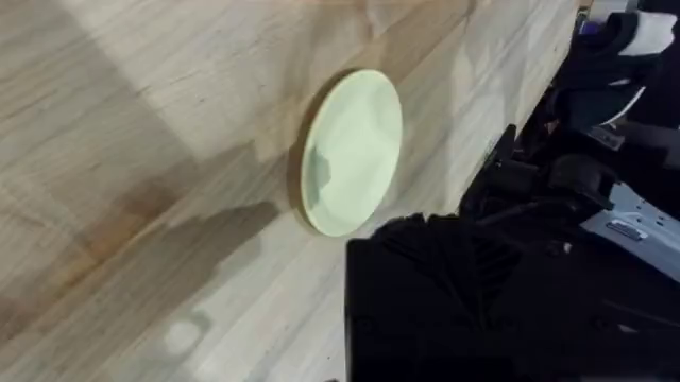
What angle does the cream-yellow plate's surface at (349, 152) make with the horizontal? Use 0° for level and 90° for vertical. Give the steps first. Normal (right, down, forward): (0.76, 0.33, -0.56)
Up: (0.80, 0.28, -0.54)
Result: 4 degrees
